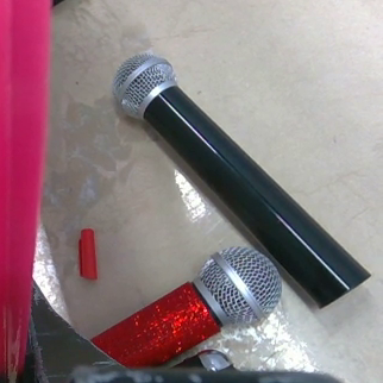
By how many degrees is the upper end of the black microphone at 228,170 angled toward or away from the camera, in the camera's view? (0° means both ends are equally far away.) 16° away
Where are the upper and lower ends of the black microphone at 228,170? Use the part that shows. 124,62 and 345,293
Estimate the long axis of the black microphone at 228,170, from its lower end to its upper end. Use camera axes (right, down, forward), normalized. [-0.62, -0.74, 0.27]
